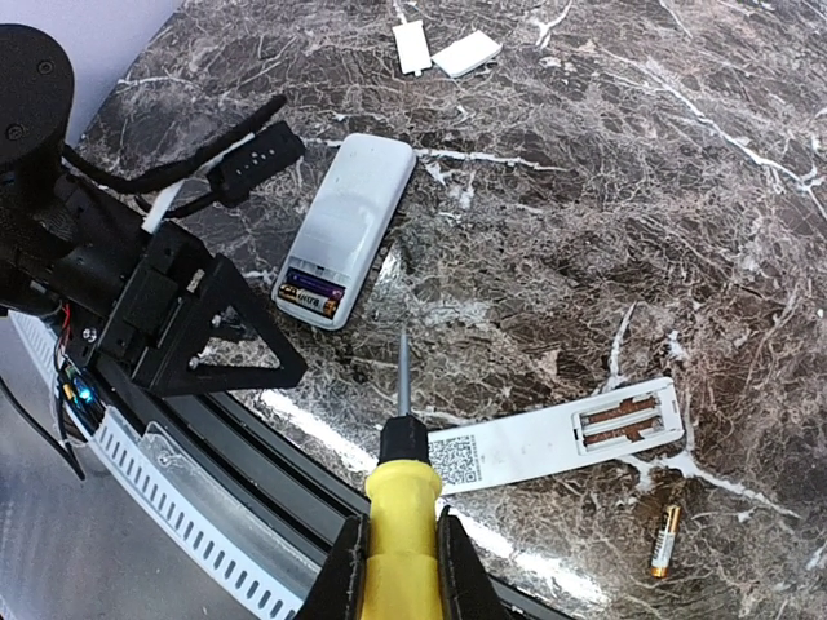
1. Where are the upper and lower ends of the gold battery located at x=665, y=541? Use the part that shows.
x=673, y=505 and x=655, y=577
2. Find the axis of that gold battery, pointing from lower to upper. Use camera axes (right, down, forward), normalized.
x=0.20, y=-0.95, z=0.22
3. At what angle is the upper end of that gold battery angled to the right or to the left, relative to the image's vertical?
14° to the right
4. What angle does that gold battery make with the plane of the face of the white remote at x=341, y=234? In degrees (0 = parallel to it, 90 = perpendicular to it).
4°
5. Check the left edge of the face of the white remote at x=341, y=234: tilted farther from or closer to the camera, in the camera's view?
Farther from the camera
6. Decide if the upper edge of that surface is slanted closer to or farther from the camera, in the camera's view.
Farther from the camera
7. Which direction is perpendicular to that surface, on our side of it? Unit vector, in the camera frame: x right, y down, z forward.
x=-0.23, y=-0.20, z=-0.95
